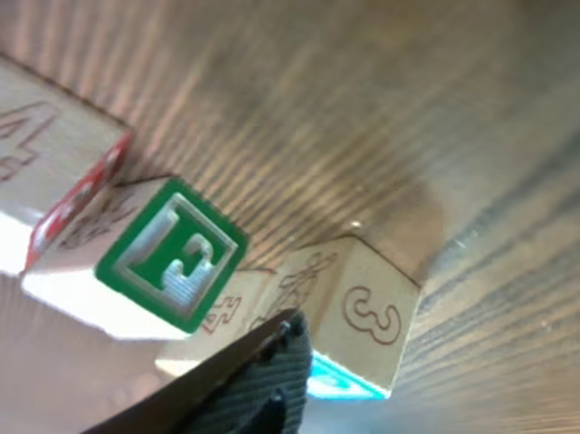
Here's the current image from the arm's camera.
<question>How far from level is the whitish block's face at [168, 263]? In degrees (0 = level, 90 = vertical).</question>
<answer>89 degrees</answer>
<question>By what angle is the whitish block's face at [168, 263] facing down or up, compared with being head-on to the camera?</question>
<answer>up by 5 degrees</answer>
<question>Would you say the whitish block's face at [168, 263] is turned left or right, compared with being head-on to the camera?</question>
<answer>right</answer>
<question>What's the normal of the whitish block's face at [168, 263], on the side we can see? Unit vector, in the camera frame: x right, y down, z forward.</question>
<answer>x=0.60, y=-0.14, z=-0.79</answer>
